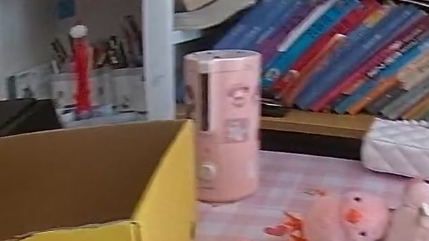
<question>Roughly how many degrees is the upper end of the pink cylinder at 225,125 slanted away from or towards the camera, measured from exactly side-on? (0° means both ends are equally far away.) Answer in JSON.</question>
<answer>{"direction": "towards", "degrees": 14}</answer>
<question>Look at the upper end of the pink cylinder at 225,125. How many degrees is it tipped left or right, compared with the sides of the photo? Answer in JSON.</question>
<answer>{"direction": "left", "degrees": 2}</answer>
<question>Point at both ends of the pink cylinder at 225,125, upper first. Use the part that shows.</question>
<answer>223,50 and 228,201</answer>
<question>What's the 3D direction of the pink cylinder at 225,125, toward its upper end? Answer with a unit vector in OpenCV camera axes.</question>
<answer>x=-0.06, y=-0.97, z=-0.23</answer>
